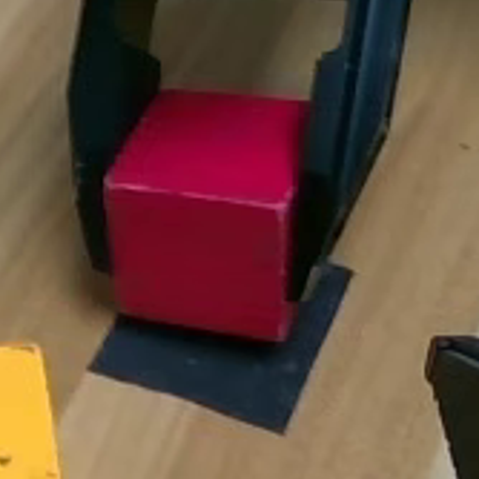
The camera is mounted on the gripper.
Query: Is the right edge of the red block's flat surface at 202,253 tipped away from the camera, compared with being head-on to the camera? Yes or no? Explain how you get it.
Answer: Normal (right, down, forward): (-0.25, 0.61, -0.75)
Result: No
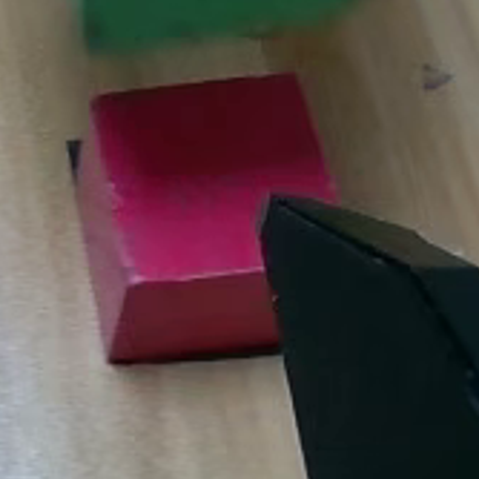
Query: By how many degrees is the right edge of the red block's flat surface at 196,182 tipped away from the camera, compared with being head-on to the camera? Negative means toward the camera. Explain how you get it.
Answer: Normal (right, down, forward): (0.18, -0.41, -0.89)
Result: 9
